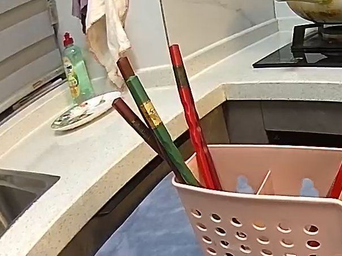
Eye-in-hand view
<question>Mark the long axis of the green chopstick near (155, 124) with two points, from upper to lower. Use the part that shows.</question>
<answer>(120, 58) and (195, 188)</answer>
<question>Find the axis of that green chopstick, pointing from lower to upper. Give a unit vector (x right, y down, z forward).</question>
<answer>x=-0.52, y=-0.84, z=-0.18</answer>
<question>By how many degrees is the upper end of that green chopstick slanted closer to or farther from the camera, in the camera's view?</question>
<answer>9 degrees closer to the camera.</answer>
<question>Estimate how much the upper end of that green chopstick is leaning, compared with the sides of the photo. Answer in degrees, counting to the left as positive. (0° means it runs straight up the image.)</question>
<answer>30</answer>
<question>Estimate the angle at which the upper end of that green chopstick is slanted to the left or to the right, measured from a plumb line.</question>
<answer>13 degrees to the left.</answer>
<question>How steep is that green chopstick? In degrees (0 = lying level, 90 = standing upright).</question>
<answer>73 degrees.</answer>
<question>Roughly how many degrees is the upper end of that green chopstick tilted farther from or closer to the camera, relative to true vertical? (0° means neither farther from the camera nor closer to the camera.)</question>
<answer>11 degrees farther from the camera.</answer>
